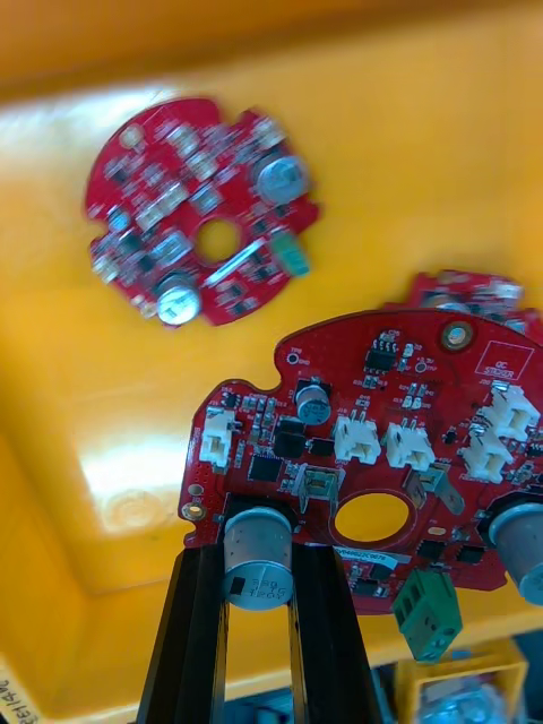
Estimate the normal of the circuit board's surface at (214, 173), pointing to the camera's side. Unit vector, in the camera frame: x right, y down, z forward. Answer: [0.22, 0.53, -0.82]
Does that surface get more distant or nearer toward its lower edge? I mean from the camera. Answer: more distant
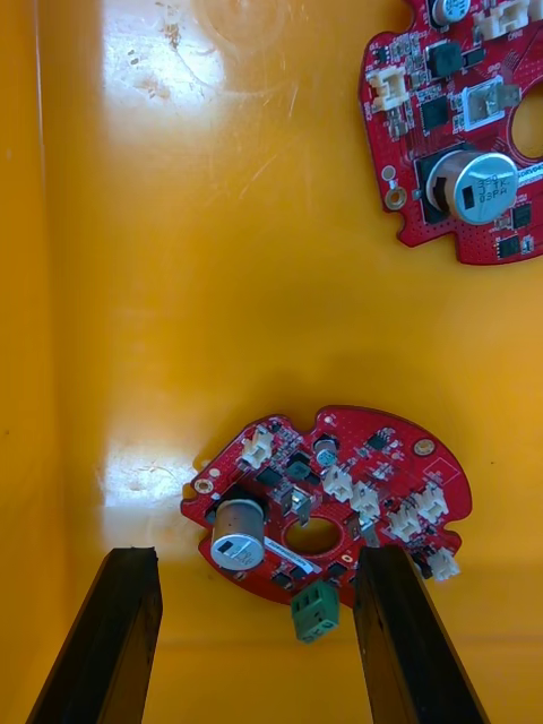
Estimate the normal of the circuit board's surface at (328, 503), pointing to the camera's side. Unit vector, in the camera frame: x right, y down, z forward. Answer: [0.00, 0.46, -0.89]
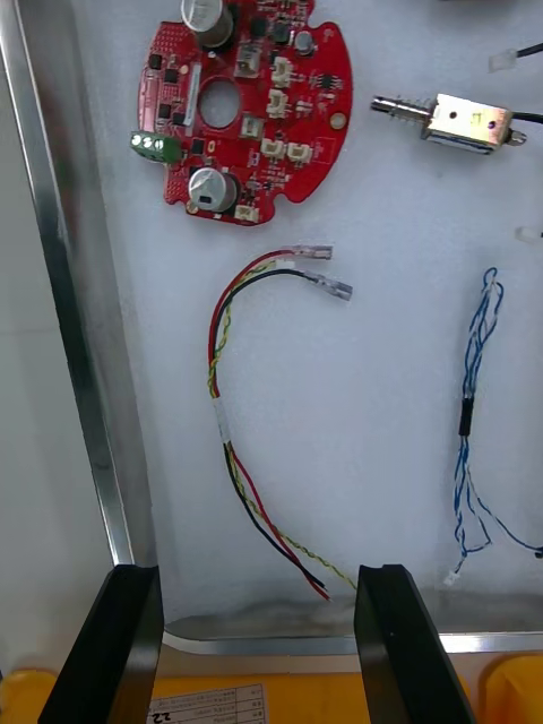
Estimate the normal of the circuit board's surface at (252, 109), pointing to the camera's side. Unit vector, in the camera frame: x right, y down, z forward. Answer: [-0.24, 0.24, -0.94]
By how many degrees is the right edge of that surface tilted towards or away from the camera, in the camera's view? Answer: towards by 17°
